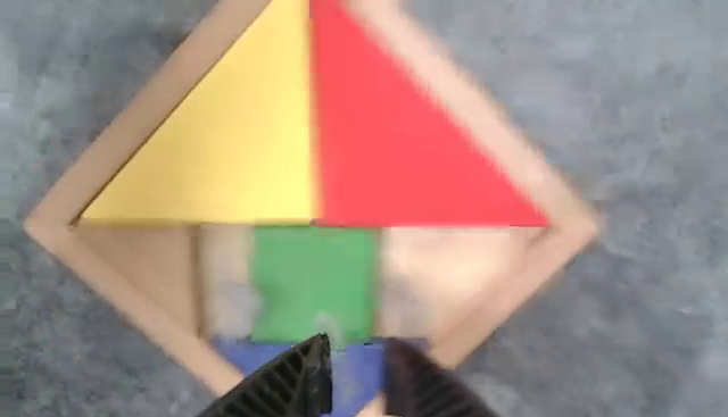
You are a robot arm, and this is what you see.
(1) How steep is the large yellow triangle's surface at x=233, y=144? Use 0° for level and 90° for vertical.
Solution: 5 deg.
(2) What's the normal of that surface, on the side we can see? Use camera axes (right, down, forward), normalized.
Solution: x=0.00, y=-0.01, z=-1.00
